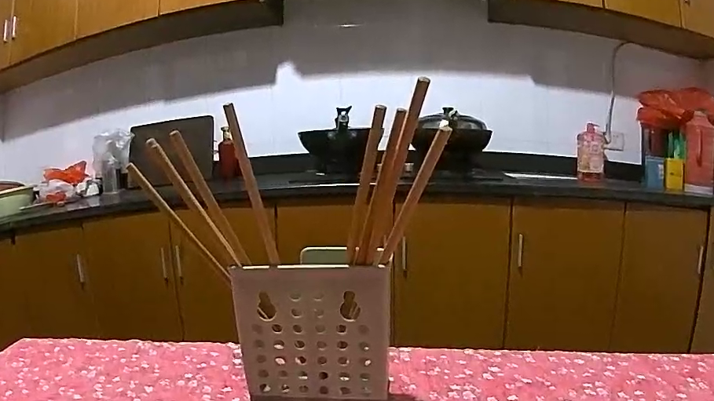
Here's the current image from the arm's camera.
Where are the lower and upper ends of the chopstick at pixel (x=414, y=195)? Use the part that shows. (x=380, y=267) and (x=448, y=124)
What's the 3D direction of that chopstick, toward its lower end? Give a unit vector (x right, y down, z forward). x=-0.32, y=0.83, z=0.46
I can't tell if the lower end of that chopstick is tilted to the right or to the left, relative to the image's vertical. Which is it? Left
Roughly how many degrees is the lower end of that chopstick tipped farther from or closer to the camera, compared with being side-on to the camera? 25 degrees farther
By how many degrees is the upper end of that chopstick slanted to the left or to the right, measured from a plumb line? 23 degrees right
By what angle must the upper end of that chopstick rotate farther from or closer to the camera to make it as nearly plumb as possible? Turn it 22 degrees farther from the camera
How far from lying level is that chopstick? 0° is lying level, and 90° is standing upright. 60 degrees
